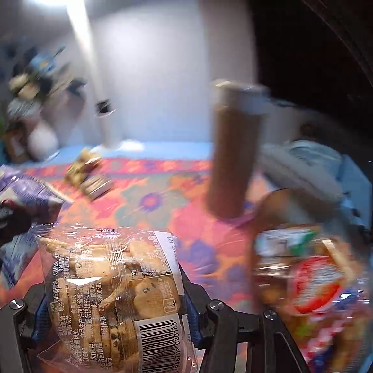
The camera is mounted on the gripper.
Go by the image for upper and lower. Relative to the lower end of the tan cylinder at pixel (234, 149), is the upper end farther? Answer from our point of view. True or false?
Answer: false
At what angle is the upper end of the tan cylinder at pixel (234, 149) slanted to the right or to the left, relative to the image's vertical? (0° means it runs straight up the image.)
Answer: 8 degrees right
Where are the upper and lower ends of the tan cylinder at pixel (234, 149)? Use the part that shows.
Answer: (239, 81) and (220, 218)
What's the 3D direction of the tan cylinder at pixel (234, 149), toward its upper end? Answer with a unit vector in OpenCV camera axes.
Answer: x=0.06, y=-0.81, z=-0.58
